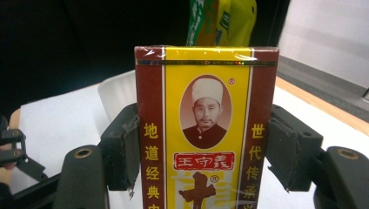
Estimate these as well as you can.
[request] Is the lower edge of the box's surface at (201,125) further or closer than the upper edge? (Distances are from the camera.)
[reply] further
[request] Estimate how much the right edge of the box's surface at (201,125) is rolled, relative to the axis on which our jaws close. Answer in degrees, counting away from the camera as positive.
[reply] 0
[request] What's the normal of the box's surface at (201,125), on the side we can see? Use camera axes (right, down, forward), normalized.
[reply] (0.01, 0.24, -0.97)
